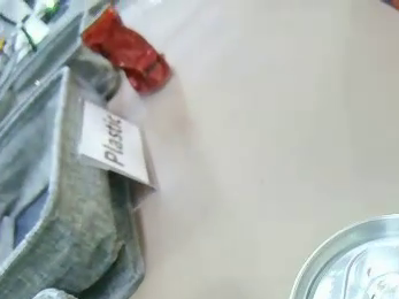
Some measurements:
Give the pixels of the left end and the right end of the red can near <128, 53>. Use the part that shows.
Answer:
<93, 21> and <164, 86>
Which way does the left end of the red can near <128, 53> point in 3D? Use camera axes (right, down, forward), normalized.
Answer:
x=-0.64, y=-0.55, z=-0.54
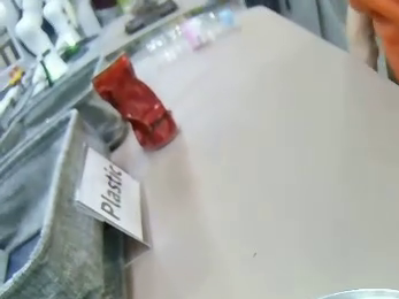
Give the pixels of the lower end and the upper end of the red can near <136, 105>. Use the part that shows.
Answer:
<169, 143> and <104, 67>
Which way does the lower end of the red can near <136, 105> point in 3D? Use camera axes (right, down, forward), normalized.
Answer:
x=0.59, y=0.69, z=0.43
